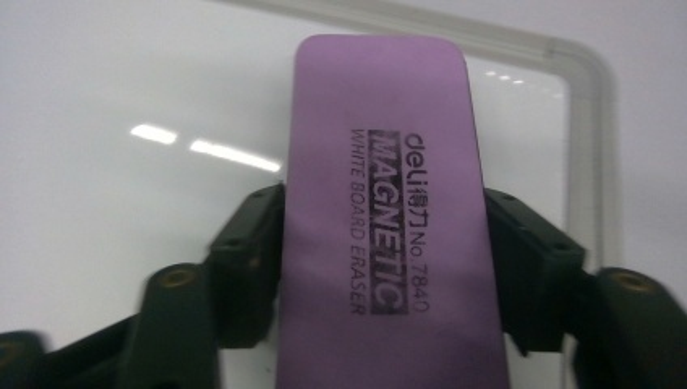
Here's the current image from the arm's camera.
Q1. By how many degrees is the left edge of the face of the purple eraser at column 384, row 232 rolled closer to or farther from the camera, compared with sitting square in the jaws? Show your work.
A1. Normal (right, down, forward): (0.04, -0.23, -0.97)
Line between the fingertips: (1.00, 0.01, 0.01)
Result: 2 degrees closer

